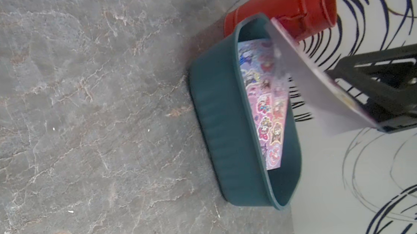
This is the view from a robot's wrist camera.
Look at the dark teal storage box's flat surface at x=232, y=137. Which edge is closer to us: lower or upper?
The upper edge
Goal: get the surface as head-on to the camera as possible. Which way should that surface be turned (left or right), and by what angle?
Turn it right by 27 degrees
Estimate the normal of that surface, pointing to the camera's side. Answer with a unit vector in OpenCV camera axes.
(-0.47, 0.32, -0.82)
